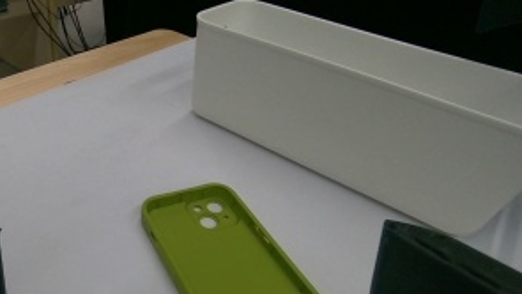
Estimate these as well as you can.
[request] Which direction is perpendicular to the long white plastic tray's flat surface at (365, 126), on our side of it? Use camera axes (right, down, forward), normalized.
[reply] [-0.48, 0.42, -0.77]
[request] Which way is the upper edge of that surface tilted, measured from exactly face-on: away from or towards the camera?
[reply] towards
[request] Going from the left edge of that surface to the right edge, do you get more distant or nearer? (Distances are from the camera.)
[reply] nearer
